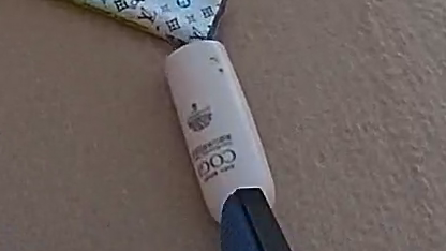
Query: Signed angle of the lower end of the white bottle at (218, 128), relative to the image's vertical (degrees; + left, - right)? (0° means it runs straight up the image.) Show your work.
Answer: Ends: lower (244, 214); upper (190, 43)
Result: -18
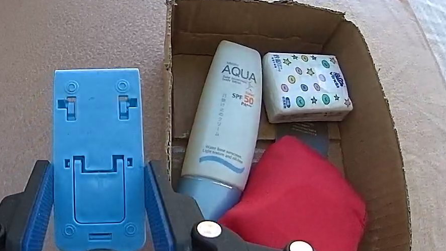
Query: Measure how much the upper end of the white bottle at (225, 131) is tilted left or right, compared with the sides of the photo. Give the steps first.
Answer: Ends: upper (241, 43); lower (201, 217)
Result: 13° right
